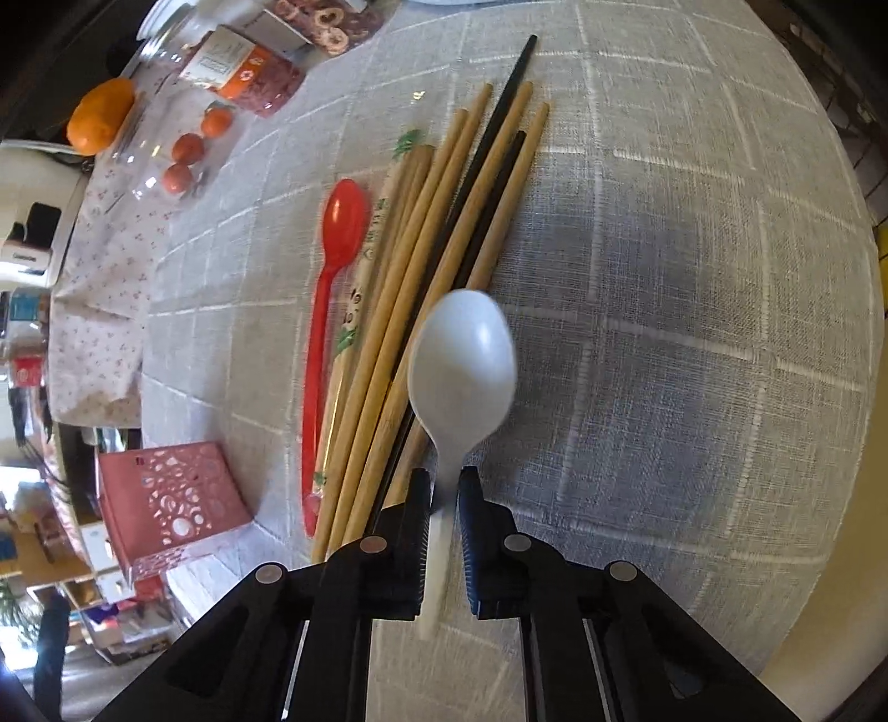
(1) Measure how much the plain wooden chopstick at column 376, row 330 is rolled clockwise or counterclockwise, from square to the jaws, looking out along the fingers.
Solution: clockwise by 19°
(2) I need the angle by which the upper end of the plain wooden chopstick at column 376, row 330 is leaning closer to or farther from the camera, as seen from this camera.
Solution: closer to the camera by 4°
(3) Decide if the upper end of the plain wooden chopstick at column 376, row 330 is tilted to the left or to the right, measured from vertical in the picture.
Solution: to the right
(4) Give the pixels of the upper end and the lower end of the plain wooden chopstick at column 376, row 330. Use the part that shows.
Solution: column 464, row 109 and column 316, row 563
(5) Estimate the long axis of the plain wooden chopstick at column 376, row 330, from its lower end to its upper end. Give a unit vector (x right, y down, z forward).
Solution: [0.32, -0.95, -0.06]
